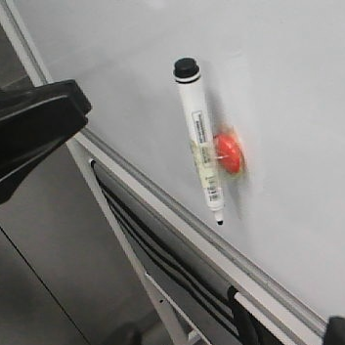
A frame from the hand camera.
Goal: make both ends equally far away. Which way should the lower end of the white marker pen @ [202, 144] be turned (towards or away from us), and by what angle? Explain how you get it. Ends: lower [220, 224]; upper [184, 58]
Axis, upper to lower (right, down, forward): x=0.21, y=0.74, z=0.64
Result: turn it 39 degrees towards us
